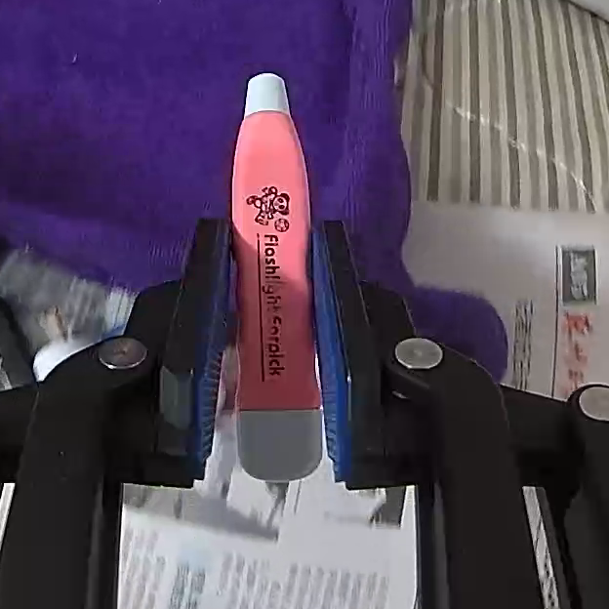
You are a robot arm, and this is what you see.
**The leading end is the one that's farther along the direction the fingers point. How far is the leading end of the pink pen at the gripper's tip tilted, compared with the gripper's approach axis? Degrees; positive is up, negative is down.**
46

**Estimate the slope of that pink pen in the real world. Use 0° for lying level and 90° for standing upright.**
8°

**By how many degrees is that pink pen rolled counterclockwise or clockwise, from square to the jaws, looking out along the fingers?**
3° counterclockwise

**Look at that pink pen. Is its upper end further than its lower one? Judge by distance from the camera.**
yes

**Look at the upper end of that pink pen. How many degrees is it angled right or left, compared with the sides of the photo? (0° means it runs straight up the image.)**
2° left

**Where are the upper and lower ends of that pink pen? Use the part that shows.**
x=263, y=73 and x=280, y=481

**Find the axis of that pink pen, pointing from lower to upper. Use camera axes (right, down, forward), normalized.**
x=-0.06, y=-0.99, z=0.14

